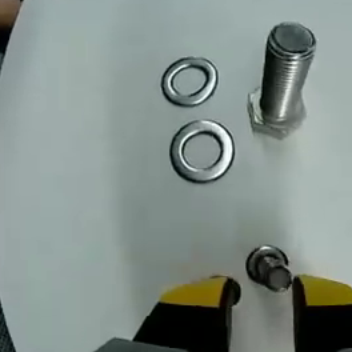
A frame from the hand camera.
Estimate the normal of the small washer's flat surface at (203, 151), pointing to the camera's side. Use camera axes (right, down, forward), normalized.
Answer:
x=-0.24, y=-0.23, z=-0.94
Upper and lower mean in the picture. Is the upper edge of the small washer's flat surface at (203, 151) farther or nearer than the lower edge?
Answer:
farther
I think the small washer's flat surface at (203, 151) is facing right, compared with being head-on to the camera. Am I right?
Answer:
no
